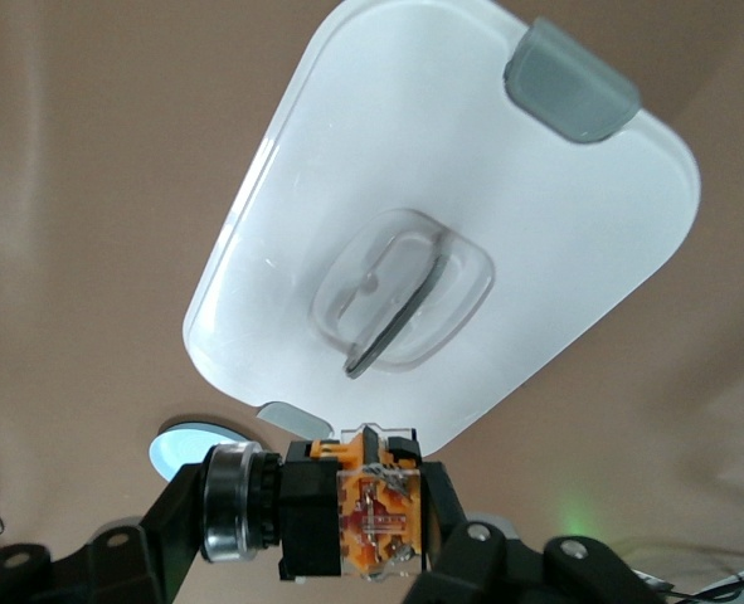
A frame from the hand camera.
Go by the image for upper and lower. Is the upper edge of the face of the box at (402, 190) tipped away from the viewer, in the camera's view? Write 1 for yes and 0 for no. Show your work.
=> Normal (right, down, forward): (-0.09, 0.60, -0.79)
Result: 0
